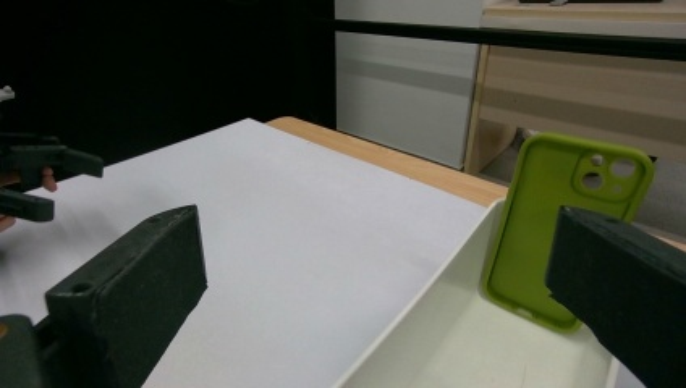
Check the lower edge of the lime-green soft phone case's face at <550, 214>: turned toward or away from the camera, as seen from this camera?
Away from the camera
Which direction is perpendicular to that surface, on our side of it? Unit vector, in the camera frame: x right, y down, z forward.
(-0.56, 0.34, -0.76)
